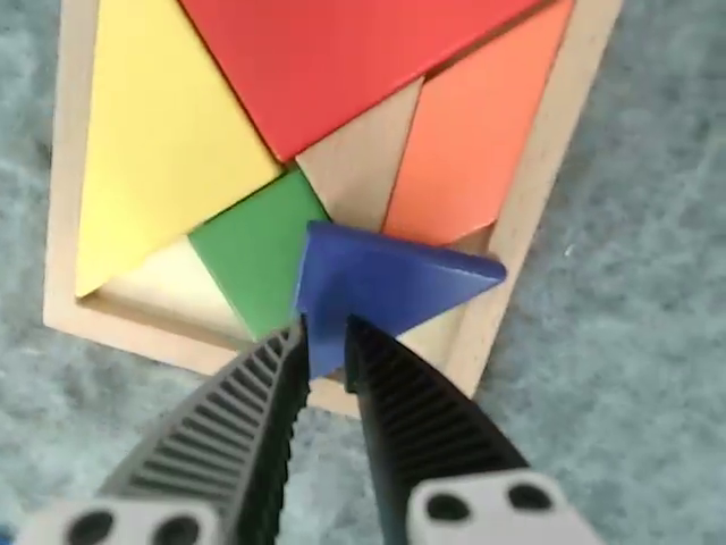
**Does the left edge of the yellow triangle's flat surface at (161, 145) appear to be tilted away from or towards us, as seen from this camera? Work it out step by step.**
Normal (right, down, forward): (-0.08, 0.38, -0.92)
Result: away

